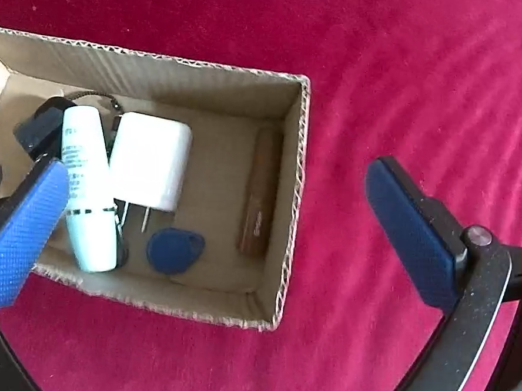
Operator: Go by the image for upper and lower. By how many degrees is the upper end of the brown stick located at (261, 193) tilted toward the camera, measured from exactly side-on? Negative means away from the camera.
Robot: -14
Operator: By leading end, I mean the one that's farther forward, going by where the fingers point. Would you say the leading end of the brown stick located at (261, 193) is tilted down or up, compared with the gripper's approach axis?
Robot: Up
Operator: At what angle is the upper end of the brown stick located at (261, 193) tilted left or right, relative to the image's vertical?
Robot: Right by 8°
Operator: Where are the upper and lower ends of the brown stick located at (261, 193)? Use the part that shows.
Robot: (270, 125) and (250, 260)
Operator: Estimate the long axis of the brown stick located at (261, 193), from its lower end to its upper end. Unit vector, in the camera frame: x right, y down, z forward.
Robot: x=0.13, y=-0.97, z=0.22
